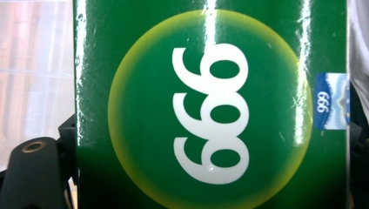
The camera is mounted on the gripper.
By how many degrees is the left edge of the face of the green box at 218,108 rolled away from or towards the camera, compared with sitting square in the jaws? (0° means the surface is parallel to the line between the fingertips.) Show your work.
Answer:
Normal (right, down, forward): [-0.05, 0.04, -1.00]
Line between the fingertips: [1.00, 0.00, 0.00]
Result: Away by 3 degrees
